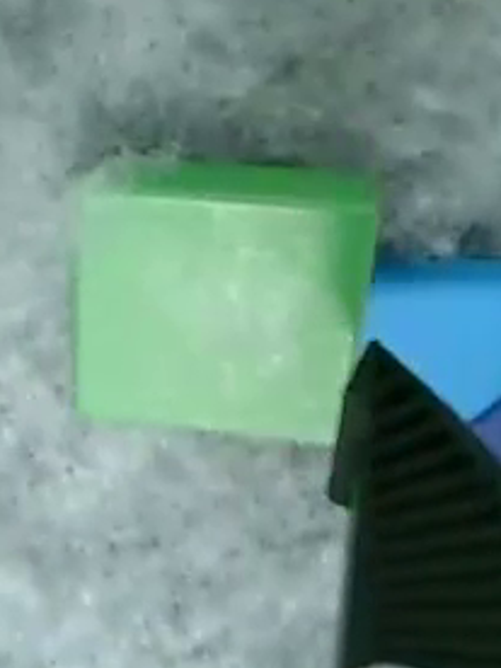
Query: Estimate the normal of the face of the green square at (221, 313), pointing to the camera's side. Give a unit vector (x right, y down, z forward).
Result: x=0.11, y=0.58, z=-0.81
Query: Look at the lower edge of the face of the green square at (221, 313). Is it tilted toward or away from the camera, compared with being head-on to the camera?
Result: Away from the camera.
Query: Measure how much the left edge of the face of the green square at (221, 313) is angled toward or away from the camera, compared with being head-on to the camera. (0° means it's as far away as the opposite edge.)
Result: Toward the camera by 7 degrees.
